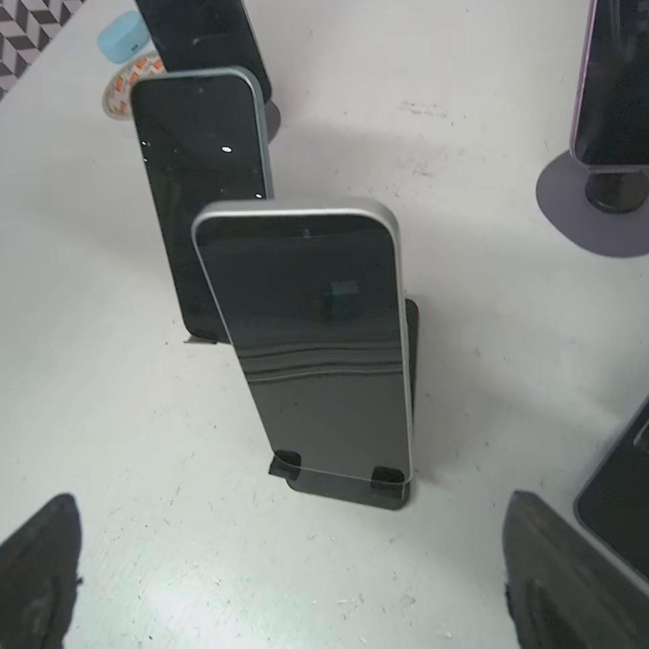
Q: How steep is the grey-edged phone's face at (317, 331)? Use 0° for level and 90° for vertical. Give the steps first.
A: Normal (right, down, forward): x=-0.17, y=0.72, z=-0.67
Up: x=-0.22, y=-0.37, z=-0.90
Result: 68 degrees
